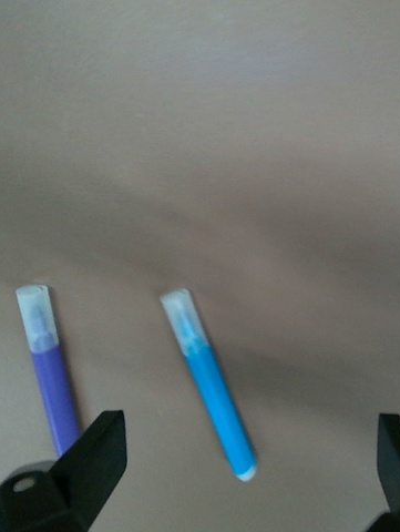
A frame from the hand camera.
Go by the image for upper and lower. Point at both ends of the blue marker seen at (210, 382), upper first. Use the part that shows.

(171, 291) and (252, 479)

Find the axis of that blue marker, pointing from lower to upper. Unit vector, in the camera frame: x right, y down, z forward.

[-0.35, -0.90, -0.26]

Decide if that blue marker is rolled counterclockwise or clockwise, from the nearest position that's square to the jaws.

Counterclockwise.

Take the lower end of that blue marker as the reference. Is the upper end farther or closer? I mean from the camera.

Closer.

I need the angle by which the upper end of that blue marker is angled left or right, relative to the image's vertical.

23° left.

